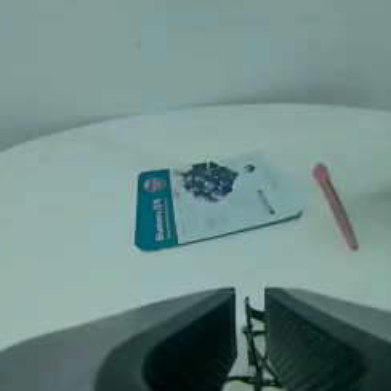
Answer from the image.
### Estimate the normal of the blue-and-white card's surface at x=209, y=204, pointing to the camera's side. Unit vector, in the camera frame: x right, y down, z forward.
(-0.11, -0.75, -0.65)

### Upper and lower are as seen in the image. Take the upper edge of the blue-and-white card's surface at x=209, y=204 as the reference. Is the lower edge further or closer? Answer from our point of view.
closer

